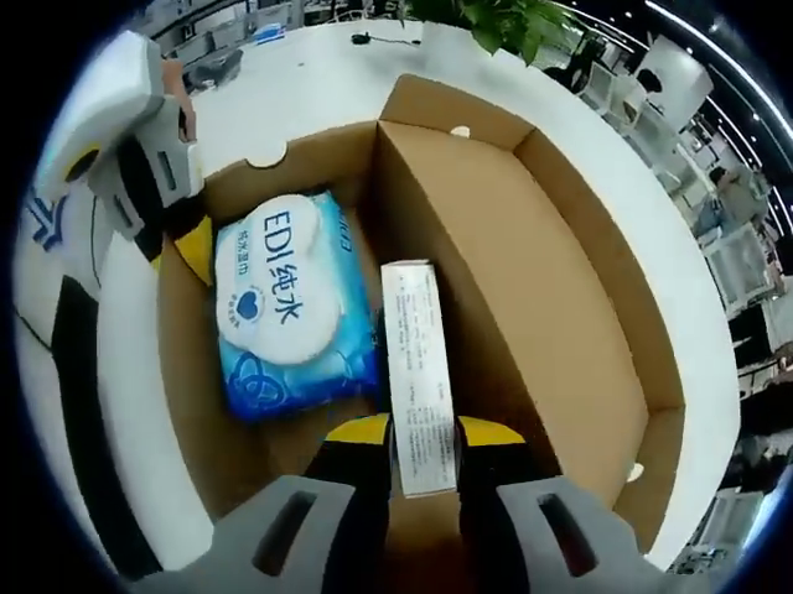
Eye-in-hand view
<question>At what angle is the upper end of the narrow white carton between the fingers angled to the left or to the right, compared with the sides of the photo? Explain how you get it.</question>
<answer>Ends: upper (407, 260); lower (431, 495)
Result: to the left by 6 deg</answer>
